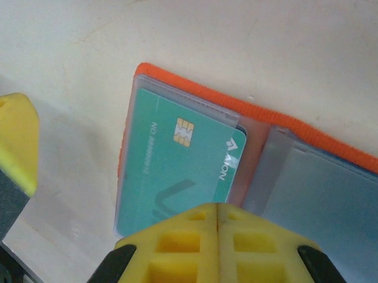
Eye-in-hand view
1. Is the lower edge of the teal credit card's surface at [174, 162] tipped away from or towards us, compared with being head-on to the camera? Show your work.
Normal (right, down, forward): (-0.55, 0.27, -0.79)
Result: Away from us.
